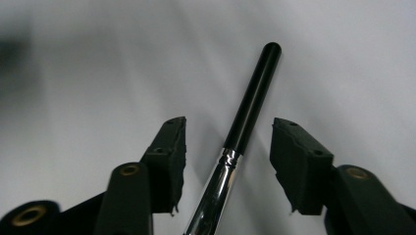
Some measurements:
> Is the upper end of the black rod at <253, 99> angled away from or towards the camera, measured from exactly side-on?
away
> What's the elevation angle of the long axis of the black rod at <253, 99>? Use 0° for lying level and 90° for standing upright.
1°
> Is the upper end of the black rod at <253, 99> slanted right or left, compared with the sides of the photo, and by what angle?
21° right
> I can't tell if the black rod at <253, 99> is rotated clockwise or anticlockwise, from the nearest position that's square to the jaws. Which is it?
clockwise
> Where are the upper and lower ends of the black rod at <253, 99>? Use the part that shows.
<275, 42> and <233, 151>
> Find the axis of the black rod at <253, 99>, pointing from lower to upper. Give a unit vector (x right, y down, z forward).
[0.39, -0.88, 0.28]
